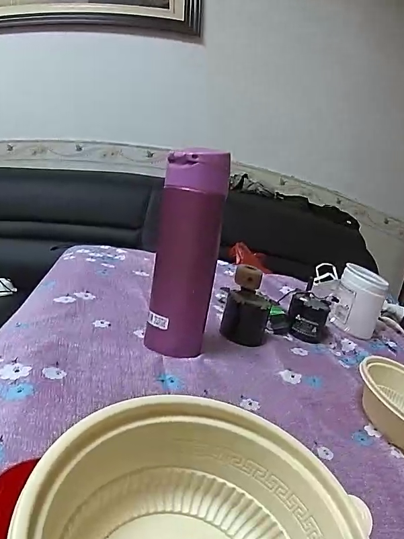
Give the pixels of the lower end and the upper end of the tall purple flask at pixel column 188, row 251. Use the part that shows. column 170, row 357 and column 200, row 147
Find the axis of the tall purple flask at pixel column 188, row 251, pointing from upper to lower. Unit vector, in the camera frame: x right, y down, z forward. (-0.18, 0.98, 0.12)
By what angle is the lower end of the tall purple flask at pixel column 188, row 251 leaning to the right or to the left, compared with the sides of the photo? 8 degrees to the left
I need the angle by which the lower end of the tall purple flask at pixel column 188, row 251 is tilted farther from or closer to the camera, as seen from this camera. 5 degrees farther from the camera
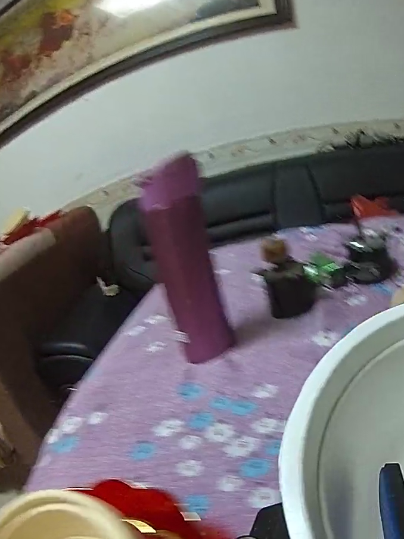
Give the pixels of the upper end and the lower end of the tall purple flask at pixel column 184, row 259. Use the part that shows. column 162, row 158 and column 213, row 358
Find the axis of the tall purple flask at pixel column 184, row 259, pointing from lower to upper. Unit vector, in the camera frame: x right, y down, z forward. (-0.27, -0.95, -0.18)
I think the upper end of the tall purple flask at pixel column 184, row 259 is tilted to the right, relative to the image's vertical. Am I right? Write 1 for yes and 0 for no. 0
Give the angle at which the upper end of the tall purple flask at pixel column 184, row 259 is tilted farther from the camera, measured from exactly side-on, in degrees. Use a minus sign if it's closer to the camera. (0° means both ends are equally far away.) -8
